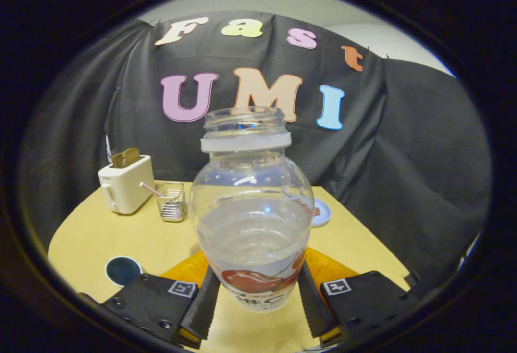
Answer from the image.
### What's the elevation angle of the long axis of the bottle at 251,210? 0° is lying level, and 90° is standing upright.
65 degrees

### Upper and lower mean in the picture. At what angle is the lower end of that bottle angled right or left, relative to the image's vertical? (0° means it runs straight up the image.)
7 degrees right

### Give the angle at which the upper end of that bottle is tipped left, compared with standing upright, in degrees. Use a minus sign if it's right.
15

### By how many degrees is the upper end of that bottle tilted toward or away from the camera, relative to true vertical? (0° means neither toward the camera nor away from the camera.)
21 degrees away from the camera

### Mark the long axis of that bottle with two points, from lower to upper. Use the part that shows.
267,311 and 240,107

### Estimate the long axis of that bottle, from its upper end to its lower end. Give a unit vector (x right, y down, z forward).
(0.10, 1.00, 0.01)

